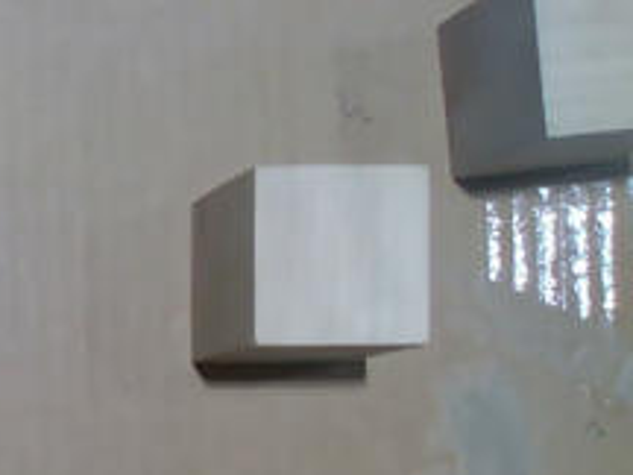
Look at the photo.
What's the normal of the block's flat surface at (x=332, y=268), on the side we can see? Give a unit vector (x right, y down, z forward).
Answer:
x=0.40, y=-0.17, z=-0.90
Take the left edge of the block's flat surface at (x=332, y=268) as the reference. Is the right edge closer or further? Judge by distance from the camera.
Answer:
Further.
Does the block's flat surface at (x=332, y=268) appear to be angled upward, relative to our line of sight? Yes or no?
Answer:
Yes.
